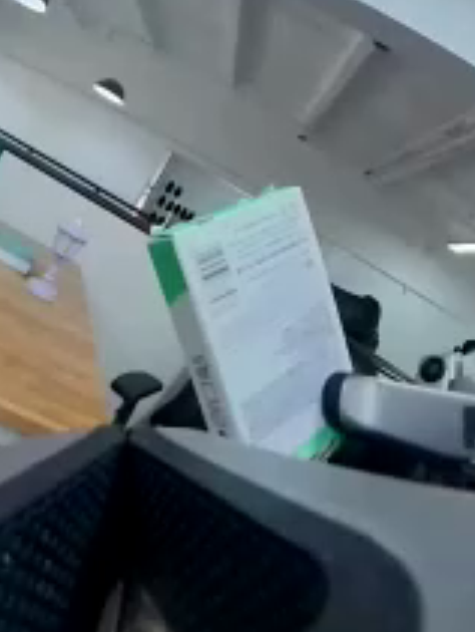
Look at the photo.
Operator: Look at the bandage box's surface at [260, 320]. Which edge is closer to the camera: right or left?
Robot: left
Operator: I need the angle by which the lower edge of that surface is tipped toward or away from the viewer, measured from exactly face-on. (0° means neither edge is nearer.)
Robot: 2 deg away
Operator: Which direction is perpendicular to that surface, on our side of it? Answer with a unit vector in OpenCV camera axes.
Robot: [0.64, 0.03, -0.77]
